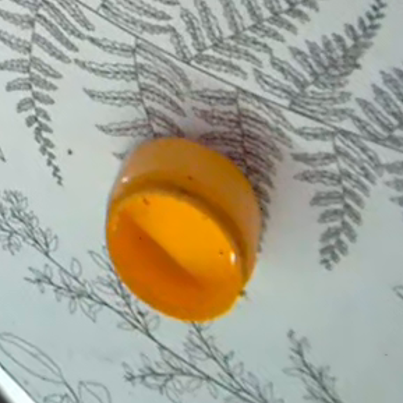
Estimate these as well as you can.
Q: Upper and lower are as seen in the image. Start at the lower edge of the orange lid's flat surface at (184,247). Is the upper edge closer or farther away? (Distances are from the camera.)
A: closer
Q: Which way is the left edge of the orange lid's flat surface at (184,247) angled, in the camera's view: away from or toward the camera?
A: away from the camera
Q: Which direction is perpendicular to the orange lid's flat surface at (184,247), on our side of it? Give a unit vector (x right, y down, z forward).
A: (-0.17, 0.43, -0.89)
